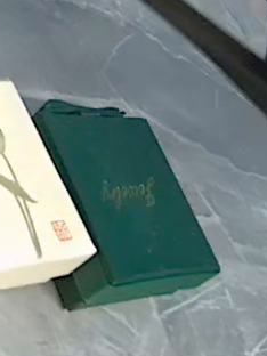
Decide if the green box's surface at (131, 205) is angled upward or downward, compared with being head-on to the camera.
up
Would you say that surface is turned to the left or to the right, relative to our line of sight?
right
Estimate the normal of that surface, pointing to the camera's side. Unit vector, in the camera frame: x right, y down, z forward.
(0.67, -0.52, -0.53)
